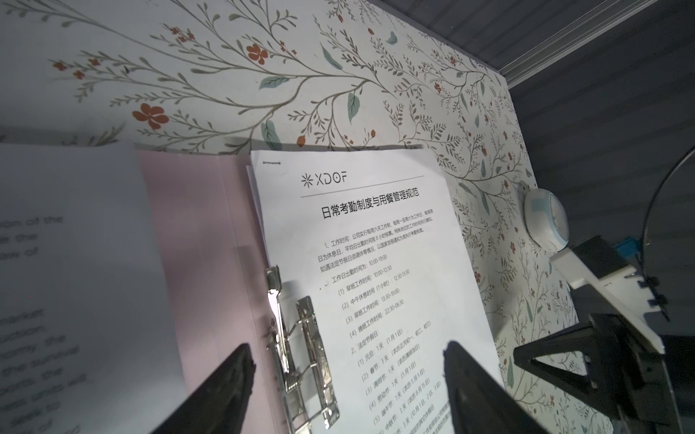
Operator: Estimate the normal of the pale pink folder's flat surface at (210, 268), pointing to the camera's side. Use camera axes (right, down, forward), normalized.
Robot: (0.58, -0.23, -0.78)
